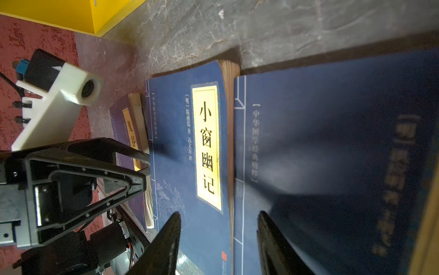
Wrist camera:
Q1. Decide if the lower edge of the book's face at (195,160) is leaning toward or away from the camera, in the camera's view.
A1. away from the camera

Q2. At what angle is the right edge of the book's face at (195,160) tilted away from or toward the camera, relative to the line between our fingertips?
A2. 43 degrees toward the camera

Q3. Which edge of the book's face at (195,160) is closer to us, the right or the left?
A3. the right edge

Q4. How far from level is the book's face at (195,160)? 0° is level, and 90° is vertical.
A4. 2 degrees

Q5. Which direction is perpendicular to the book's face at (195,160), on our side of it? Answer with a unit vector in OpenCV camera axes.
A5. (-0.66, 0.16, -0.73)

